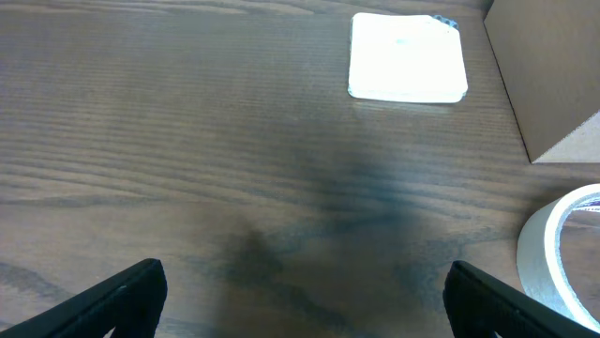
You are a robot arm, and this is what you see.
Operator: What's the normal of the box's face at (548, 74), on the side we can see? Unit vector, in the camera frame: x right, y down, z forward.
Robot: x=-1.00, y=-0.02, z=0.07
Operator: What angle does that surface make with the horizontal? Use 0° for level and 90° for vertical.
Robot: 89°
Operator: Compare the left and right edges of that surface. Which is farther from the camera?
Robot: Left
